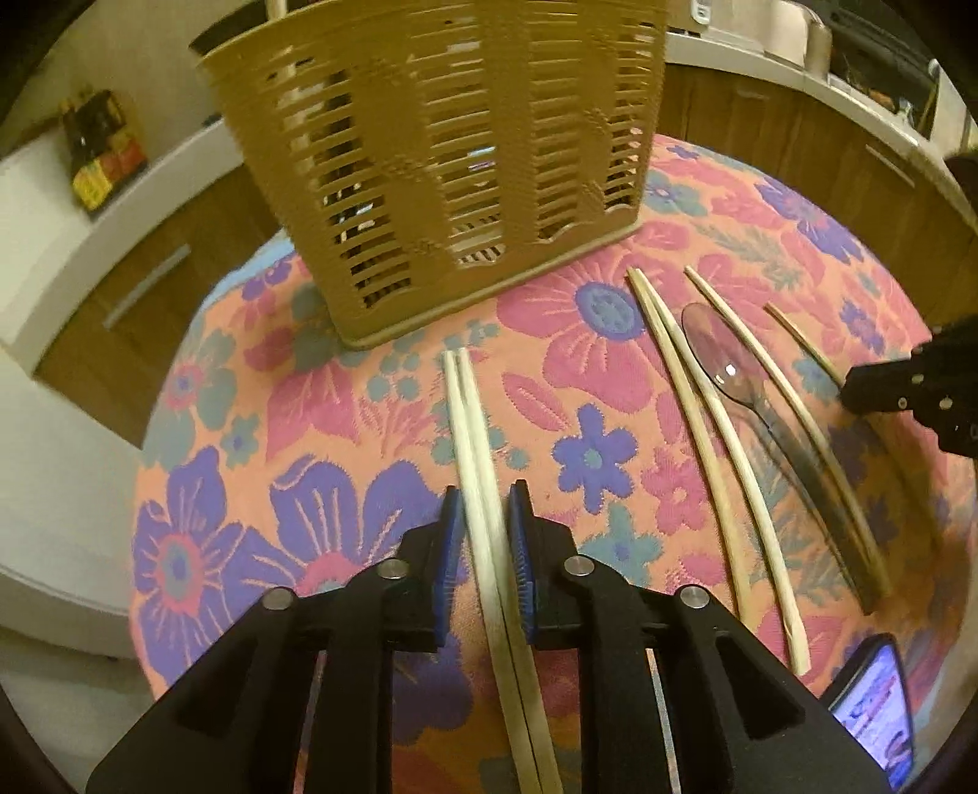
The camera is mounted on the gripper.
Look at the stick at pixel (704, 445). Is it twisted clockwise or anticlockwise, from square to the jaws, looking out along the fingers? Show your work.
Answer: Ends: upper (628, 269); lower (748, 630)
Axis, lower to upper (right, down, forward): (-0.13, -0.86, 0.49)
Fingers: (-0.01, -0.24, 0.97)
Result: Anticlockwise.
